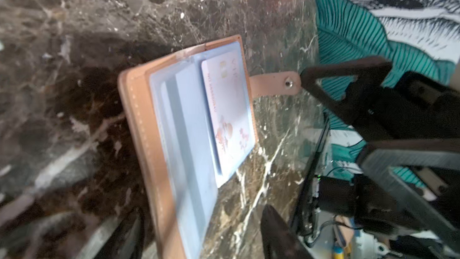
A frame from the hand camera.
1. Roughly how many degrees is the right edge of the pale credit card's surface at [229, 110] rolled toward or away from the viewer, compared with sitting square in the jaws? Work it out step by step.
Normal (right, down, forward): (0.87, 0.04, -0.49)
Line between the fingertips: (0.99, -0.02, 0.15)
Result: away from the viewer by 52 degrees
